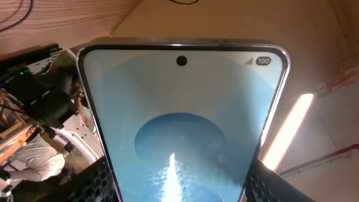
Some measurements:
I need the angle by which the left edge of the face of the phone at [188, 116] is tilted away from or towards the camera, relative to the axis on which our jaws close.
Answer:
2° away
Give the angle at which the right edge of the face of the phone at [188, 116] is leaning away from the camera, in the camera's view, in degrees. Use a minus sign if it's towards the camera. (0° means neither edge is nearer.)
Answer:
0
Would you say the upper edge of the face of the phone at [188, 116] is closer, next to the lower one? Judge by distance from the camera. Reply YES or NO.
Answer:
YES
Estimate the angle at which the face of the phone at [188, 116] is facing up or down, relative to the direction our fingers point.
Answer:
3° down
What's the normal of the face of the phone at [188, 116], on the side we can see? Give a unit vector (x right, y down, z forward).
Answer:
(-0.04, 0.49, -0.87)
